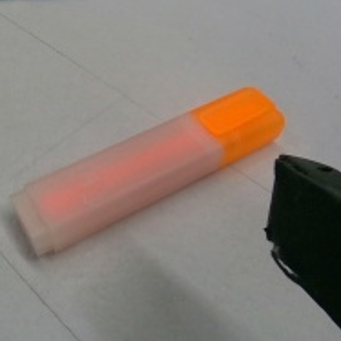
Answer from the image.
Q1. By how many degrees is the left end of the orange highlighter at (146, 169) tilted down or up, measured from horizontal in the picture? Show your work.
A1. Ends: left (24, 227); right (277, 106)
Result: Down by 25°

